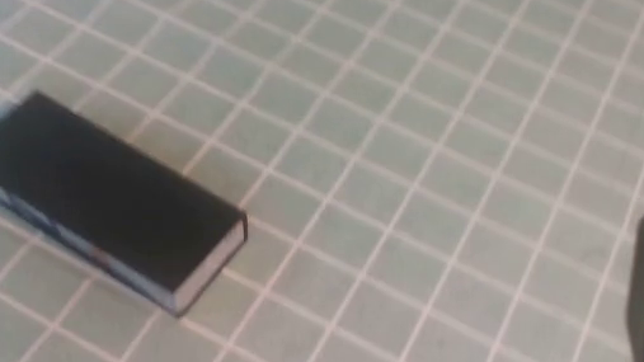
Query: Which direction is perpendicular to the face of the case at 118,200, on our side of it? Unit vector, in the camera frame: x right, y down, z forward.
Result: [0.04, -0.54, -0.84]
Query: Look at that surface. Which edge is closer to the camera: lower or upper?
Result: Lower.
